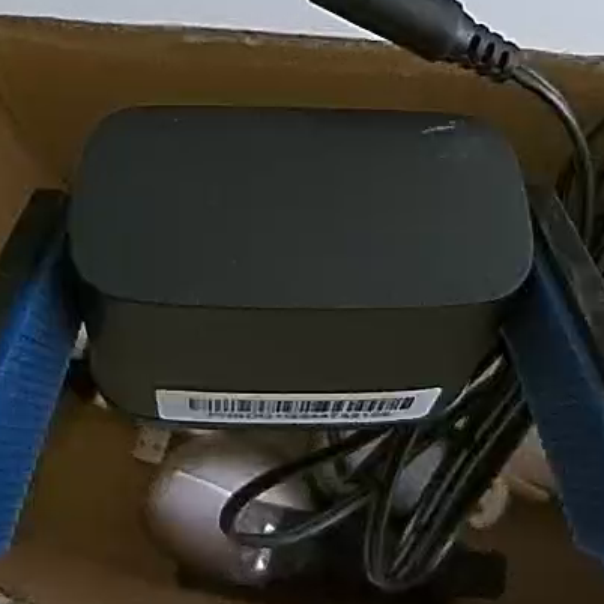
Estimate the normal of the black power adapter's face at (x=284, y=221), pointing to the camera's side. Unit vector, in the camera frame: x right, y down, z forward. (-0.04, -0.30, -0.95)
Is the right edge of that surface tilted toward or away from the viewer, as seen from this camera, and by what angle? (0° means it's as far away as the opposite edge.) 3 degrees toward the viewer.
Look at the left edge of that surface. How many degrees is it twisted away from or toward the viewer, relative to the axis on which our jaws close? 3 degrees away from the viewer.
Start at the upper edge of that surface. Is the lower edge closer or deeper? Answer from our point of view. Closer.
